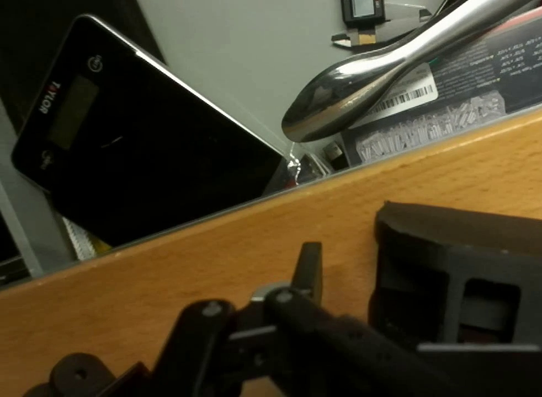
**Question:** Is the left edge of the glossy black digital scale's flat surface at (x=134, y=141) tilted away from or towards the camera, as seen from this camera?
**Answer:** away from the camera

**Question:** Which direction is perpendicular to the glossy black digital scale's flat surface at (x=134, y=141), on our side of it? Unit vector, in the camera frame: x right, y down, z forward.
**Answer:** x=-0.34, y=0.19, z=-0.92

